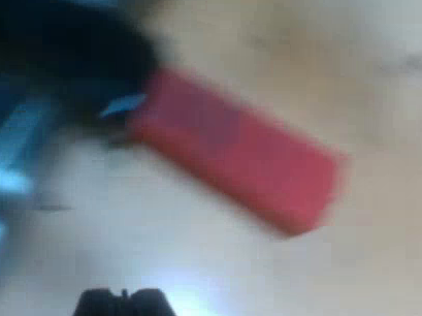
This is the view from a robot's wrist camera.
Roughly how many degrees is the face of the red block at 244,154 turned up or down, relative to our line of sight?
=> Up by 20 degrees.
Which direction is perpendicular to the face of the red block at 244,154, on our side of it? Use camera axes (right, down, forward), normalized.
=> (0.18, -0.33, -0.93)
